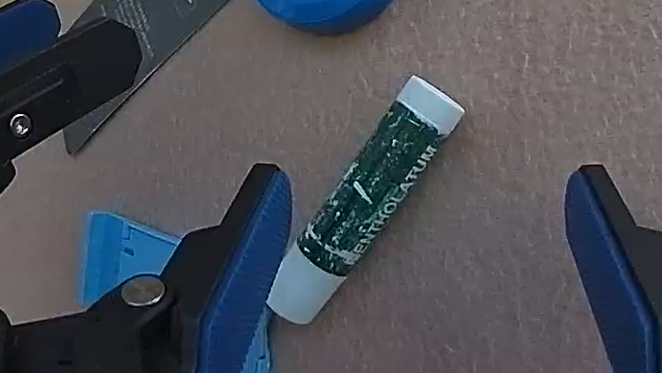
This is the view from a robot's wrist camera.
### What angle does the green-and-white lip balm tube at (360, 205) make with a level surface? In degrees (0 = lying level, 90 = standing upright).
2°

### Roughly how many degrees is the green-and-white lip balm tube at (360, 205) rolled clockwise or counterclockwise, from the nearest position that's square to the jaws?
35° clockwise

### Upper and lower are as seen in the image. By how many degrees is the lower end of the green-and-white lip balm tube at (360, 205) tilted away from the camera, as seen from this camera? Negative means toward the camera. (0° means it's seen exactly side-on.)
18

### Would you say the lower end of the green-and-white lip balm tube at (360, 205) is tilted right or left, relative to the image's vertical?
left

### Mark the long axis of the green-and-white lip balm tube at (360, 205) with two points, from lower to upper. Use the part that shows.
(280, 319) and (439, 89)

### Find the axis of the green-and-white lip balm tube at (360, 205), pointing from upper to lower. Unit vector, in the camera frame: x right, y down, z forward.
[-0.53, 0.79, 0.30]

